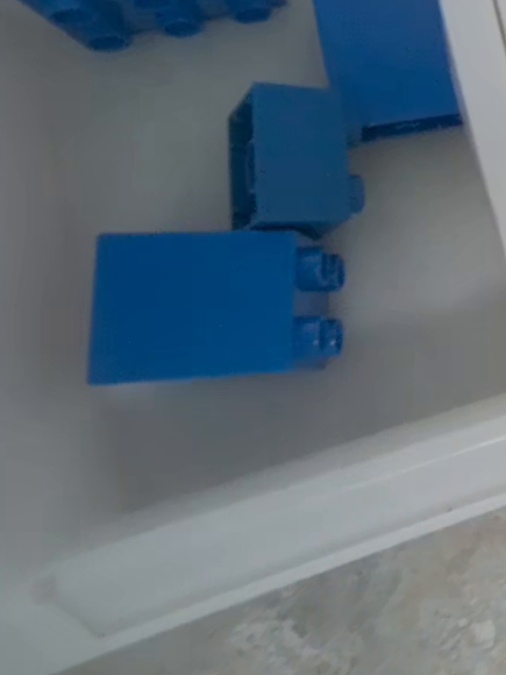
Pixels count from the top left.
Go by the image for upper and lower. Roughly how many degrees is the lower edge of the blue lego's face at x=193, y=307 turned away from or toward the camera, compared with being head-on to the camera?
4 degrees toward
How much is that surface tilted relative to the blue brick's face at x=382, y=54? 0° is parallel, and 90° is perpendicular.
1 degree
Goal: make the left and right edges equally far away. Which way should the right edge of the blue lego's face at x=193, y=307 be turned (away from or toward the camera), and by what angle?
turn it 19 degrees away from the camera
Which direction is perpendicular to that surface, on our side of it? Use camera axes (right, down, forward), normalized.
(-0.29, -0.03, -0.96)
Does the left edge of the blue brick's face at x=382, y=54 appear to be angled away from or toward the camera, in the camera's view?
away
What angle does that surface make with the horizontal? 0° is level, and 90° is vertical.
1 degree
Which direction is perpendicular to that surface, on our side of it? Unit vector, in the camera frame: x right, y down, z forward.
(-0.29, -0.04, -0.96)
